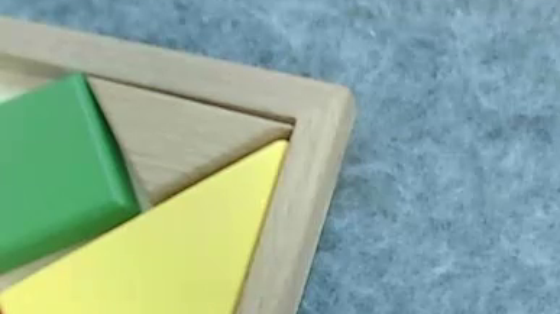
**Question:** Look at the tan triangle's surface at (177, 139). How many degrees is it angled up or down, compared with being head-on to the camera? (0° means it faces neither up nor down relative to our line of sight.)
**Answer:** 29 degrees up

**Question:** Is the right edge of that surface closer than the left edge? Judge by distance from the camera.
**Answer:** yes

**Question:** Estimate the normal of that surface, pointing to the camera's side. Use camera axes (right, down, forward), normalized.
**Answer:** [-0.30, -0.44, -0.85]

